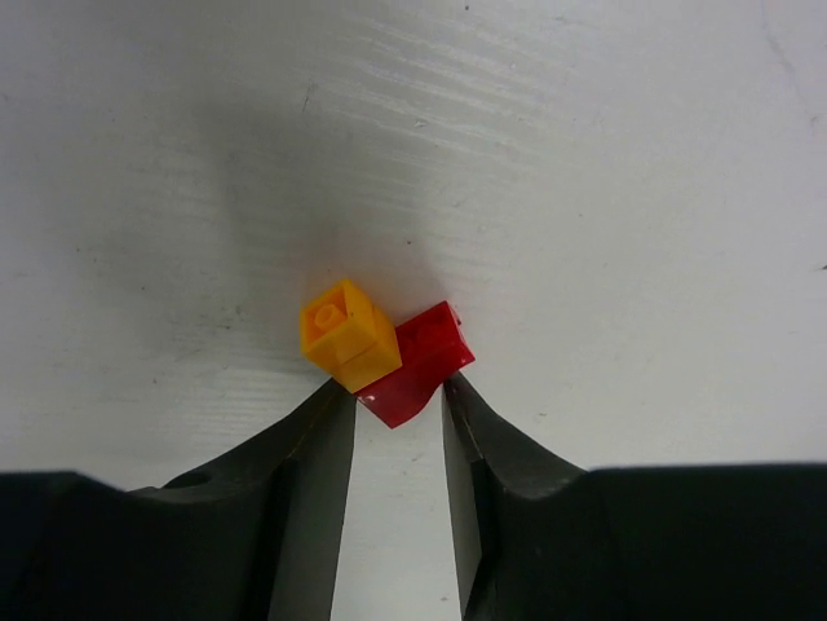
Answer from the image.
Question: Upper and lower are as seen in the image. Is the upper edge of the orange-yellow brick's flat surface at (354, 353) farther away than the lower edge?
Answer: No

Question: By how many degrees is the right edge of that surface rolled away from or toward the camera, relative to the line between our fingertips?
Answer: 9 degrees away

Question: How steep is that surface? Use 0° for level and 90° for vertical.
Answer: 3 degrees

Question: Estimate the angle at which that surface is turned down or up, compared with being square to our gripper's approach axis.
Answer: 12 degrees up

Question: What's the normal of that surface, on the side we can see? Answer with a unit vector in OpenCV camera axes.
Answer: (0.15, 0.61, -0.78)

